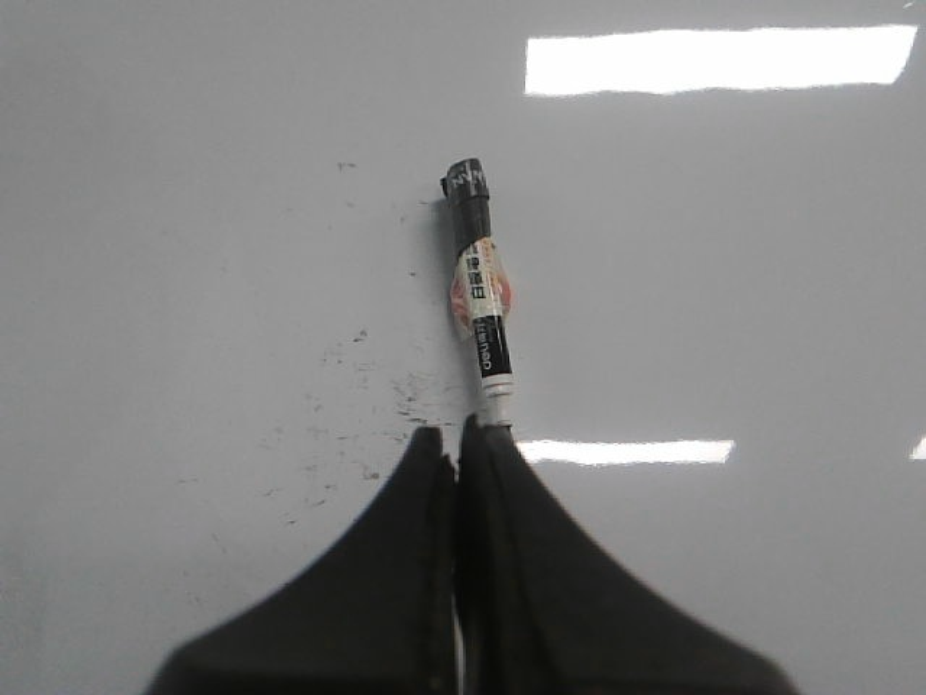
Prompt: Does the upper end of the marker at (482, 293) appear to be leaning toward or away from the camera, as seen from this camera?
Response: Away.

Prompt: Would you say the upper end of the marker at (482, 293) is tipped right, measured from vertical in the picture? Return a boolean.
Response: False

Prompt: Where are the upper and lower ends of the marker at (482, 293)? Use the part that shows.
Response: (462, 160) and (502, 425)

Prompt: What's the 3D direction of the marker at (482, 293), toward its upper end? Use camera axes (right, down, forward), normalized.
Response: x=-0.14, y=-0.98, z=0.17

